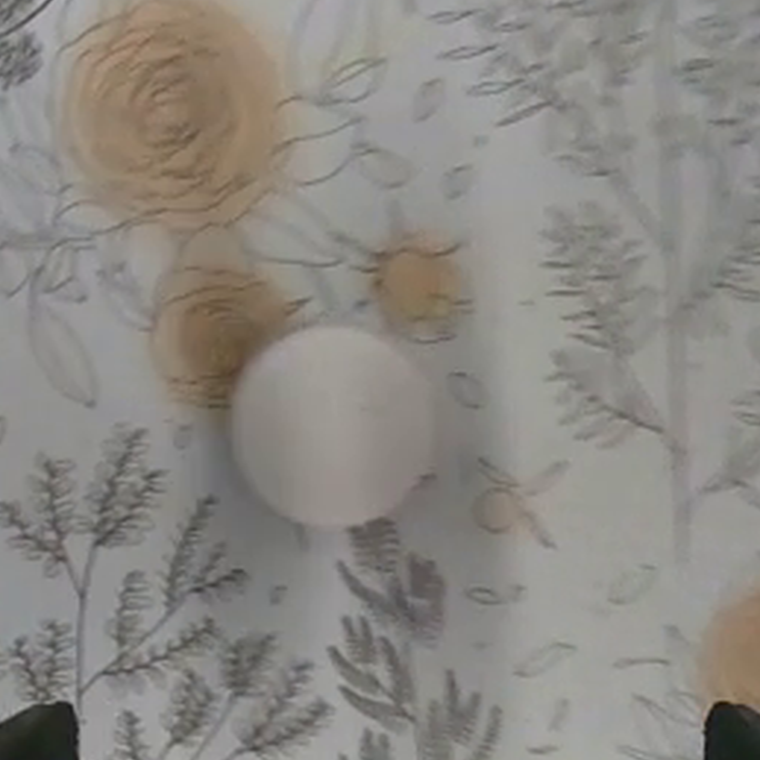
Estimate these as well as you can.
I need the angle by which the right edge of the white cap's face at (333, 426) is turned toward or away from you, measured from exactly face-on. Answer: Away from me by 2°
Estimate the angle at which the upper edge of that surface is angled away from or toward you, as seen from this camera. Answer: Toward me by 10°
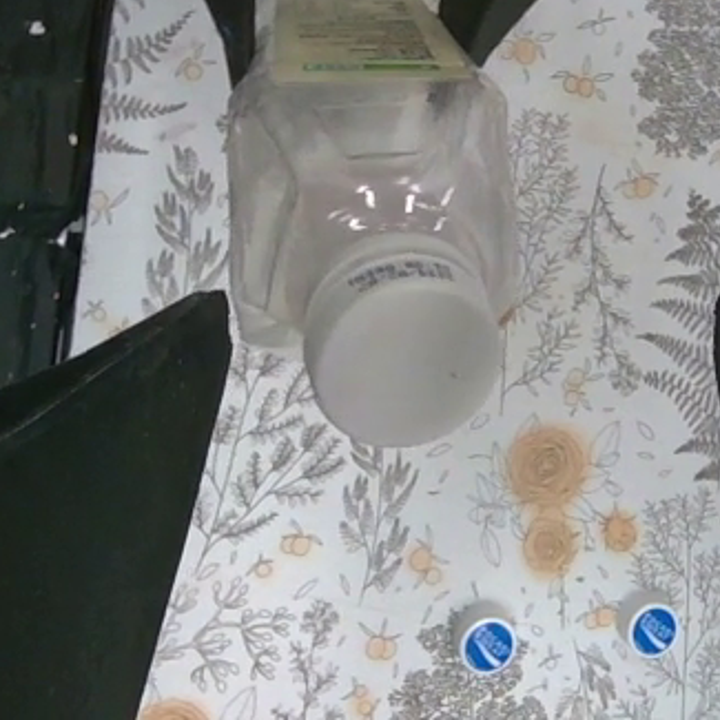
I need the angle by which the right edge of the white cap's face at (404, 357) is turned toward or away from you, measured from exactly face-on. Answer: Away from me by 9°
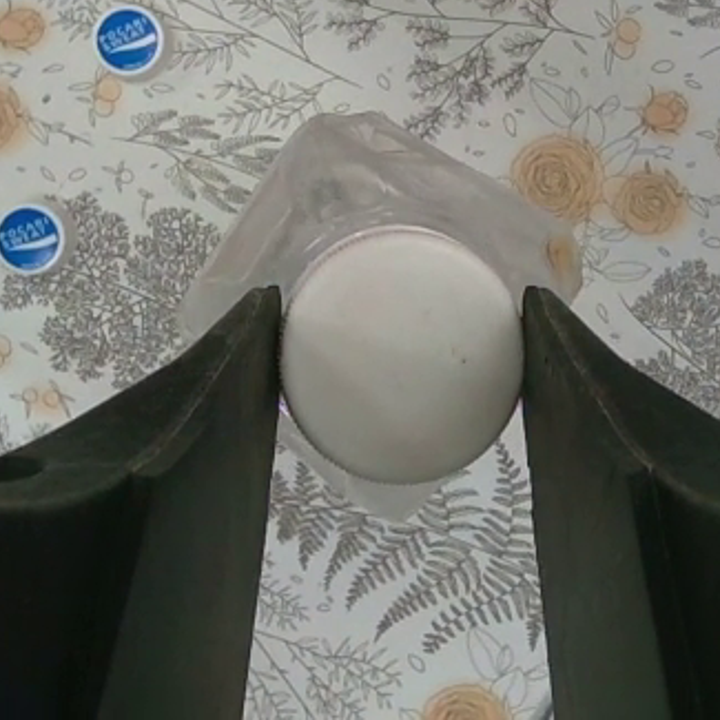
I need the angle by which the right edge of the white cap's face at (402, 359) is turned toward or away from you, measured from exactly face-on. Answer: Away from me by 4°
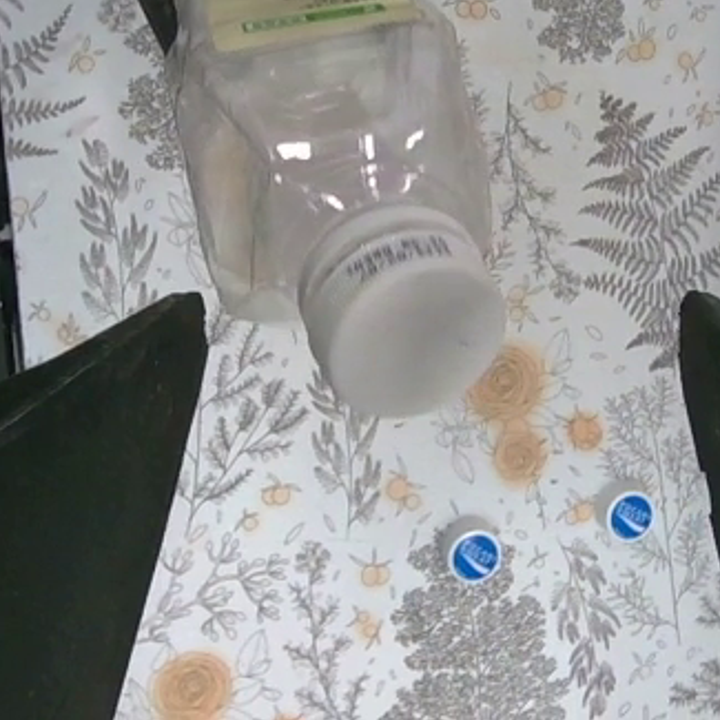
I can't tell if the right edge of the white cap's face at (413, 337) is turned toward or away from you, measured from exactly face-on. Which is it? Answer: Away from me
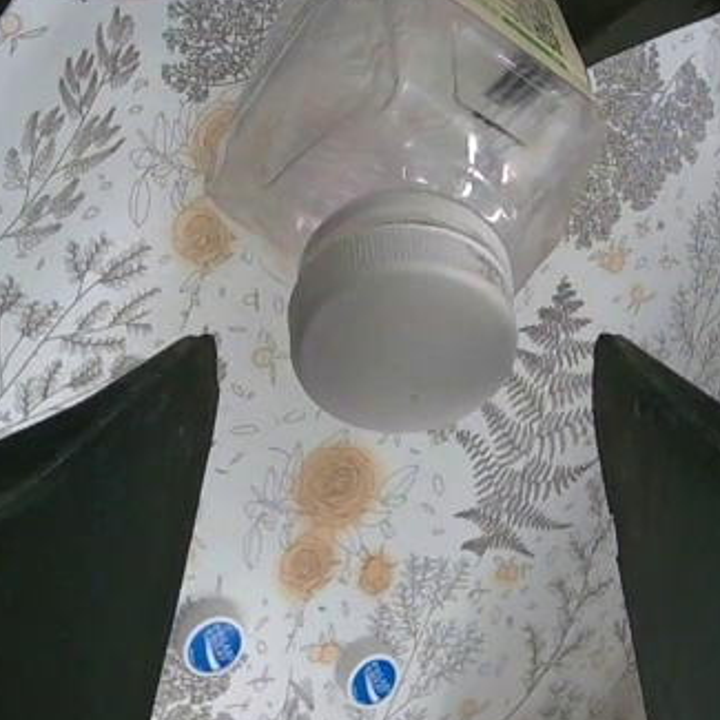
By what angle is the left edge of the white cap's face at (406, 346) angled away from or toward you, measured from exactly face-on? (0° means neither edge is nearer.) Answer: Toward me by 7°
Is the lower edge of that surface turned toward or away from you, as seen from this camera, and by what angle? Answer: Away from me by 38°
